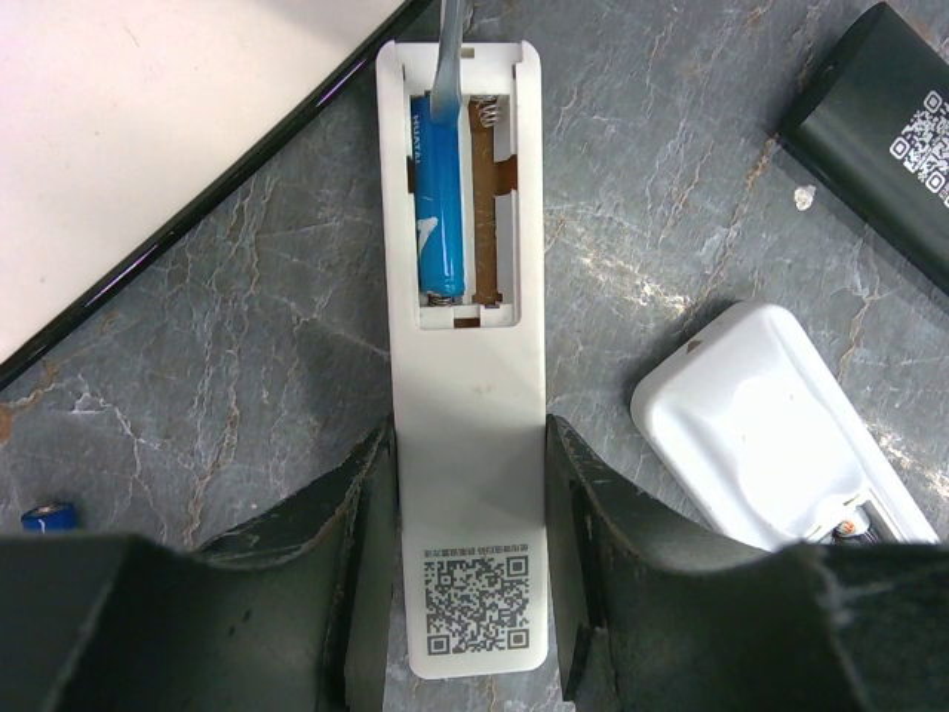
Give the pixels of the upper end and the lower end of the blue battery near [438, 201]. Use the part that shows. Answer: [432, 95] and [444, 299]
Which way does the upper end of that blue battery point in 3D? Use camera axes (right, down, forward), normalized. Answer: (-0.05, -0.99, -0.12)
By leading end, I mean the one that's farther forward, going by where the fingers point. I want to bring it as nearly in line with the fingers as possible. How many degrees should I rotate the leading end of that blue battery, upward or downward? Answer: turn it downward by 47 degrees
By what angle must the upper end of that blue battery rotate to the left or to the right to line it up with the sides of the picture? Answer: turn it to the right by 3 degrees
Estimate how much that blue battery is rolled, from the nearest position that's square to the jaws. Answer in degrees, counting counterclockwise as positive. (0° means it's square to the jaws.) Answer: 4
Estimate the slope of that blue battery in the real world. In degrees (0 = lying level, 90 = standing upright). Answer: 2 degrees
